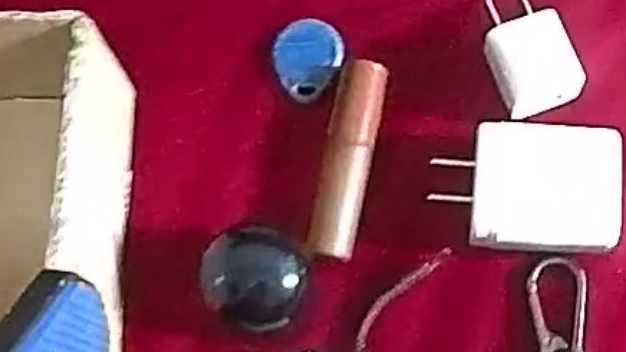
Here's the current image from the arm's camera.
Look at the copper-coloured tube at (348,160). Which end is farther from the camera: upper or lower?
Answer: The upper end.
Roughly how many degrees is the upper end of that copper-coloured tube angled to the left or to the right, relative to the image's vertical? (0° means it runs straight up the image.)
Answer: 12 degrees to the right.
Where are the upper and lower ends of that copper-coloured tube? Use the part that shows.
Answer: (369,61) and (327,260)
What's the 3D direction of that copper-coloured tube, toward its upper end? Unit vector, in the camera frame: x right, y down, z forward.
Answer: (0.22, -0.95, 0.21)
